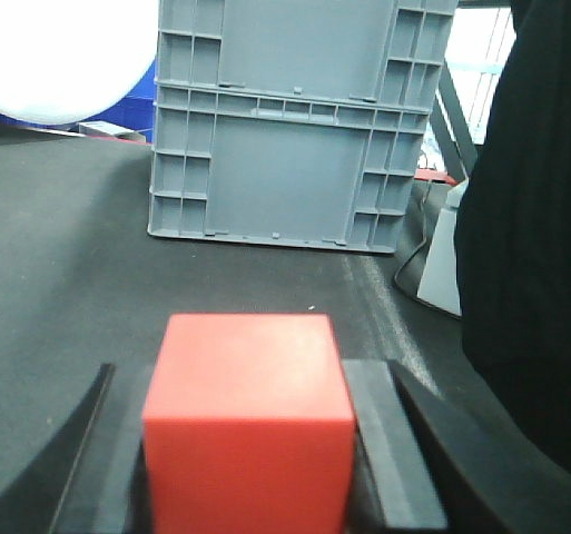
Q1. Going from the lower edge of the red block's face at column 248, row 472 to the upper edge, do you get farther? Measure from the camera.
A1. no

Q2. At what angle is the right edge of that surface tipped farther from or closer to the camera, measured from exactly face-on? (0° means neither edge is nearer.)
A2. 2° farther from the camera

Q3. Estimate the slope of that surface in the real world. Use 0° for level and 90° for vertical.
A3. 88°

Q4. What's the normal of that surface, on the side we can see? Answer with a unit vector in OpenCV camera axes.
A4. x=0.09, y=0.40, z=-0.91

